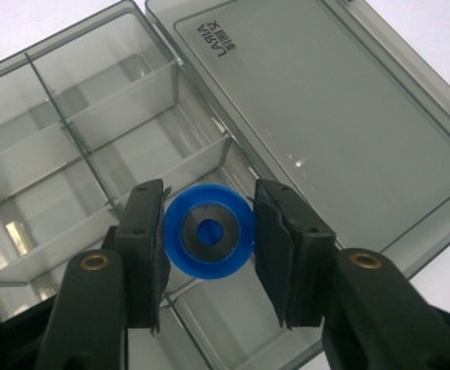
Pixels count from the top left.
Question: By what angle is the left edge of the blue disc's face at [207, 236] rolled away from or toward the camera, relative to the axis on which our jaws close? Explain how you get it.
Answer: Normal (right, down, forward): [0.27, -0.23, -0.93]
Line between the fingertips: [0.99, 0.01, 0.14]
Result: toward the camera by 8°

